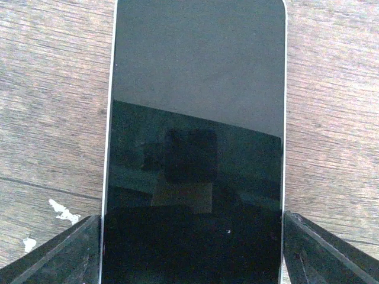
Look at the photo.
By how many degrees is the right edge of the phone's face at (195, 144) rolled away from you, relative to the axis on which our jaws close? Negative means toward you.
4
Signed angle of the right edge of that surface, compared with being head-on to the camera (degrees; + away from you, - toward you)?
4
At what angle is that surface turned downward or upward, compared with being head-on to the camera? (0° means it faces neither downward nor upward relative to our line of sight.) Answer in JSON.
{"direction": "up", "degrees": 3}
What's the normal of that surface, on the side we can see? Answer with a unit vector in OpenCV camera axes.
x=0.05, y=-0.06, z=-1.00
